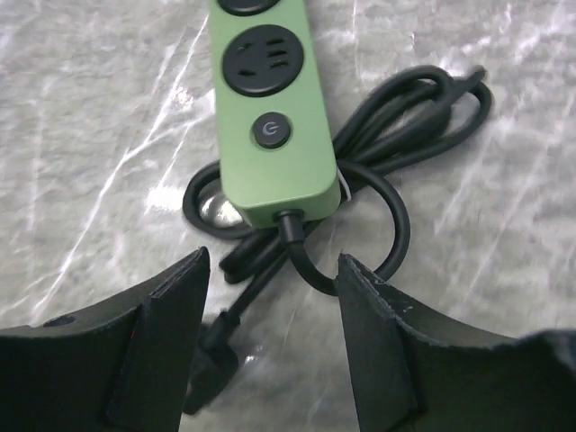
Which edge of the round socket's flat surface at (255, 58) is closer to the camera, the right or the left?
the right edge
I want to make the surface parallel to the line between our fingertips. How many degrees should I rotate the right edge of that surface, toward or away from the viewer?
turn it 10 degrees away from the viewer
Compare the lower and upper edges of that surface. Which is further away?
the upper edge
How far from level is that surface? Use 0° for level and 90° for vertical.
10 degrees
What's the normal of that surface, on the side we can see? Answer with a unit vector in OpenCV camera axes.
(-0.18, -0.30, -0.94)
